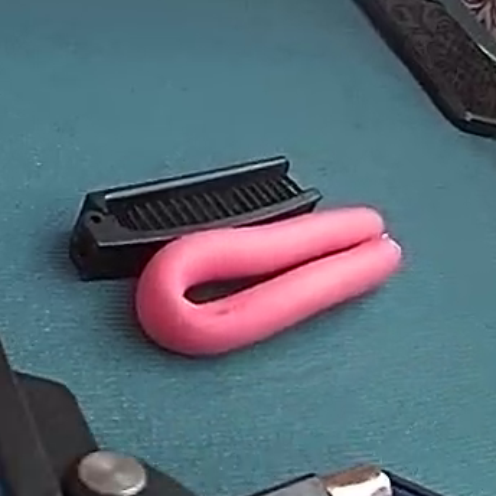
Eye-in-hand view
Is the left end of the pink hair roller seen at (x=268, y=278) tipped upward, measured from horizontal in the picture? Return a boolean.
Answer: false
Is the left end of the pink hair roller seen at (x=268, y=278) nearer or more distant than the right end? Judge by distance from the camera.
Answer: nearer
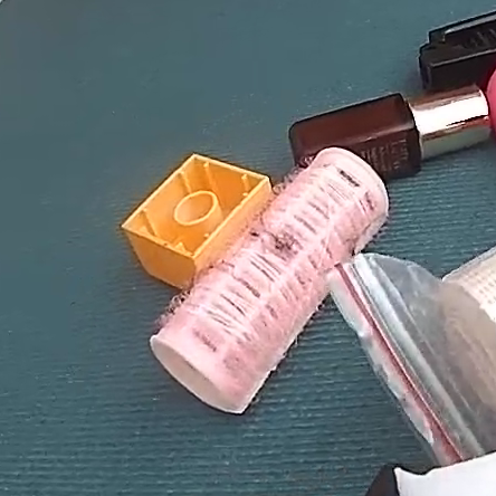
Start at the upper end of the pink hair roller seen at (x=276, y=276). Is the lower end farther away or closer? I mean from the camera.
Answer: closer
